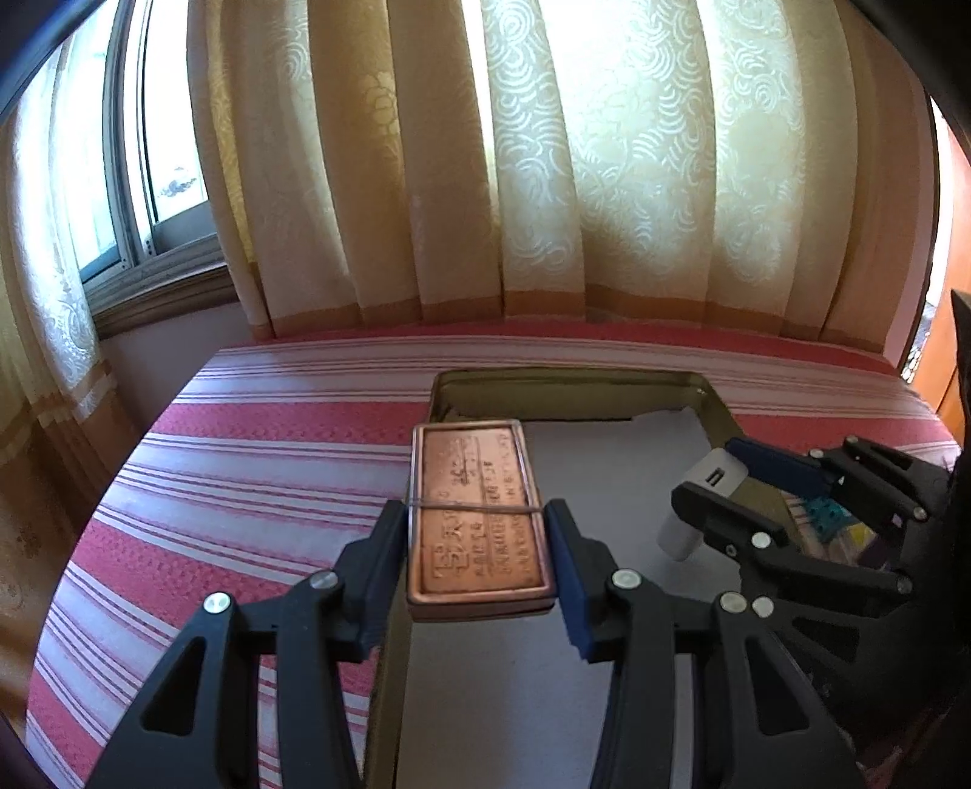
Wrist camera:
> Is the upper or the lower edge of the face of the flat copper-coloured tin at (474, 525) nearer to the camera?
Lower.
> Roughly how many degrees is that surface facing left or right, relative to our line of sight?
0 deg.
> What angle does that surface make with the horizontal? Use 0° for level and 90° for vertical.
3 deg.
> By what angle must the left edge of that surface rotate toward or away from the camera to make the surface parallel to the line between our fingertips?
Turn it toward the camera by 1 deg.
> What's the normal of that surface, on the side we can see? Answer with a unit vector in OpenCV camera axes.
x=0.02, y=-0.79, z=-0.61
